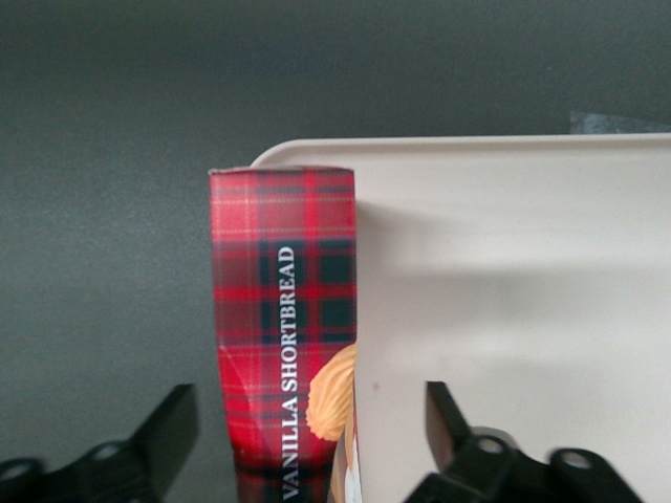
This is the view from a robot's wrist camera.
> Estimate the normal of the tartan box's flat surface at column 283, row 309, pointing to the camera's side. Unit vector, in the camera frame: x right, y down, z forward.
(0.08, 0.00, -1.00)
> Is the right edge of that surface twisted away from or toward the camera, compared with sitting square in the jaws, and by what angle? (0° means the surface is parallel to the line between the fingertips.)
Away by 5°.
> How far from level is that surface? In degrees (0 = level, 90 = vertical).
3°.
